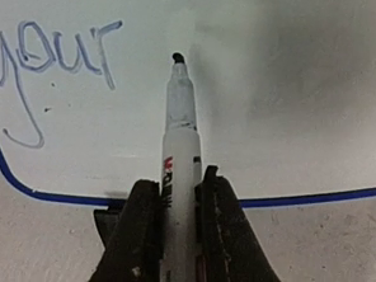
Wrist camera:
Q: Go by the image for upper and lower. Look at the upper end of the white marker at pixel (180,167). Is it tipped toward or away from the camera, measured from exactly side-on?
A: away from the camera
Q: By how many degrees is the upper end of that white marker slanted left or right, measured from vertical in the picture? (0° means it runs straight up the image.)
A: 0 degrees
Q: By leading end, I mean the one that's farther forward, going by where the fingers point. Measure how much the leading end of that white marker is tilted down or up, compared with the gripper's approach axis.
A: down by 7 degrees
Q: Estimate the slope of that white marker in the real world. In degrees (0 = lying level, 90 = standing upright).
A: 33 degrees
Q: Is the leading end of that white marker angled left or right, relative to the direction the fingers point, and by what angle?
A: right by 1 degree
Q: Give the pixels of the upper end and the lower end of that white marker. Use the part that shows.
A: (181,53) and (179,281)
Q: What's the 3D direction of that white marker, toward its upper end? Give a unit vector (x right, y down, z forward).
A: [-0.01, -0.65, 0.76]
